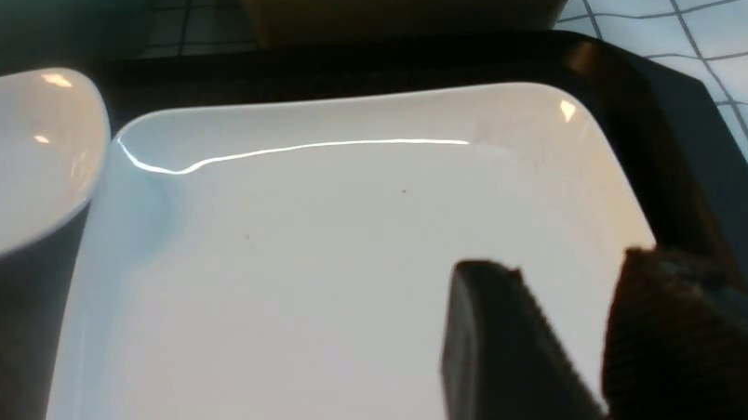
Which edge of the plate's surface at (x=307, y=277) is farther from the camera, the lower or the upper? Upper
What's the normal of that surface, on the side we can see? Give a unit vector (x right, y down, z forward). x=-0.02, y=-0.63, z=-0.77
